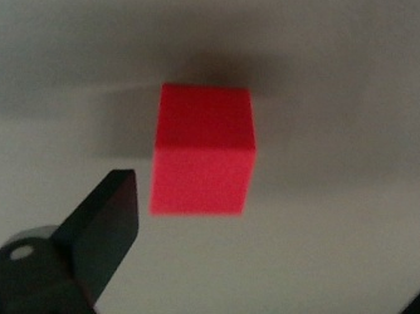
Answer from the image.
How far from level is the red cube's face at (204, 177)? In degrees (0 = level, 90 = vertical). 3°
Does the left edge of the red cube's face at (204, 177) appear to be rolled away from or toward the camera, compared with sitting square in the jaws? Toward
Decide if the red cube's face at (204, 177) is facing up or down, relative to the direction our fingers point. Down
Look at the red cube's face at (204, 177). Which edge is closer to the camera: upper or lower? Upper
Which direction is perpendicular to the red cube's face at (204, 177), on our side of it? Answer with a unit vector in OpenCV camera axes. x=0.00, y=0.68, z=-0.74
